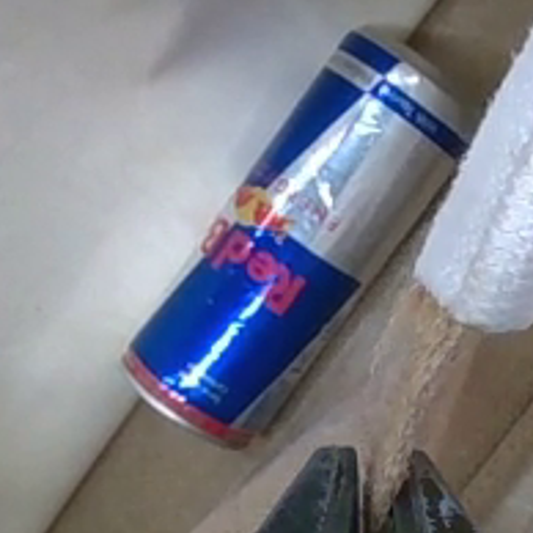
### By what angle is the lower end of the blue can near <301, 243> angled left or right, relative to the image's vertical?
34° left

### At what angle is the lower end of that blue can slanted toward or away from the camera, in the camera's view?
2° away

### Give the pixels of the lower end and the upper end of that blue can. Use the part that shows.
<179, 423> and <424, 61>

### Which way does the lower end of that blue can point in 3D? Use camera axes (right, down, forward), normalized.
[-0.56, 0.83, 0.06]

